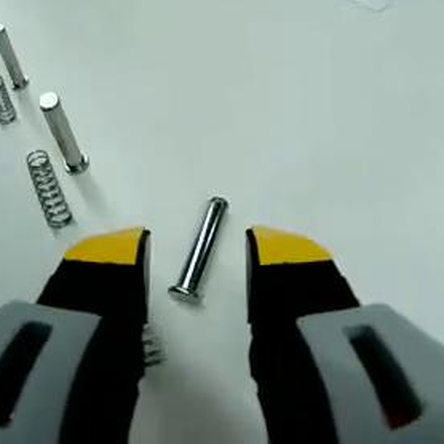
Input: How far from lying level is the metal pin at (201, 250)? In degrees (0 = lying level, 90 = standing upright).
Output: 4°
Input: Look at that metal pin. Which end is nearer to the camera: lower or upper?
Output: the lower end
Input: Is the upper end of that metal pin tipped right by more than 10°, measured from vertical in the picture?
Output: yes
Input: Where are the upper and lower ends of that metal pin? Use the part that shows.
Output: (219, 198) and (182, 300)
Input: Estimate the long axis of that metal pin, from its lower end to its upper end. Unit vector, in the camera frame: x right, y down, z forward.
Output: [0.26, -0.84, 0.47]
